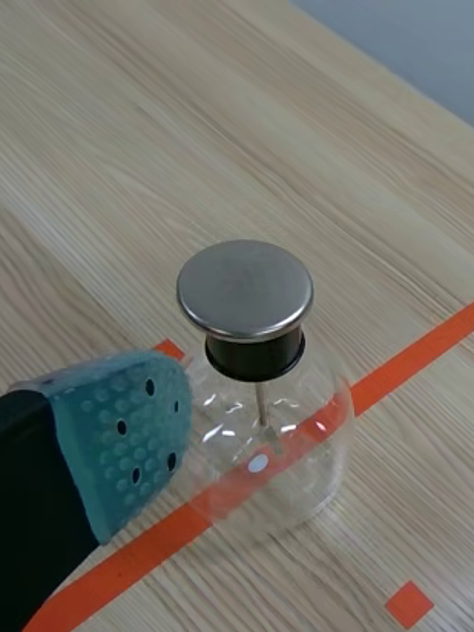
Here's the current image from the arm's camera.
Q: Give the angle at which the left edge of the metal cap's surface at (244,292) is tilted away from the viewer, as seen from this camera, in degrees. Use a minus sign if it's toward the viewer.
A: 4
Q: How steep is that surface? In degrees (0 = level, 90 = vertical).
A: 2 deg
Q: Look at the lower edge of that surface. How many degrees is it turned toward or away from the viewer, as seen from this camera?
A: 42 deg toward
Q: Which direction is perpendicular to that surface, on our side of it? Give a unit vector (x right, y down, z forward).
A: [-0.07, -0.63, -0.77]
